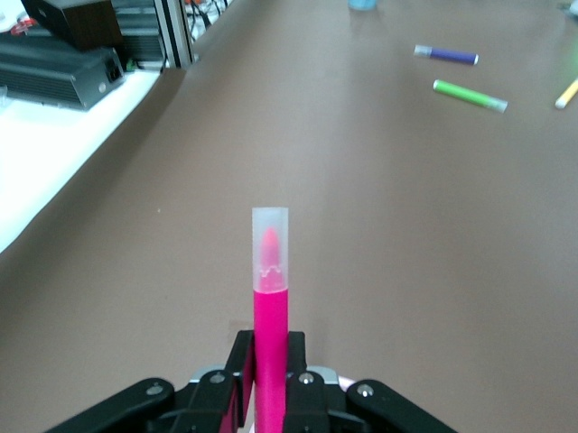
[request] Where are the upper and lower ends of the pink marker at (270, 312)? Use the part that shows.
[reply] (268, 207) and (273, 432)
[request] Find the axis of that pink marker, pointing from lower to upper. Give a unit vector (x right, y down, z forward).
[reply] [-0.02, -1.00, 0.04]
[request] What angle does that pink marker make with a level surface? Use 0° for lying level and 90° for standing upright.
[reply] 40°.
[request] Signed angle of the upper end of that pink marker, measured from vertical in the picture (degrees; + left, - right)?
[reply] 1
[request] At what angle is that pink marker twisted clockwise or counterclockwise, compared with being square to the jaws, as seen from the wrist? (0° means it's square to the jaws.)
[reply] 0°.
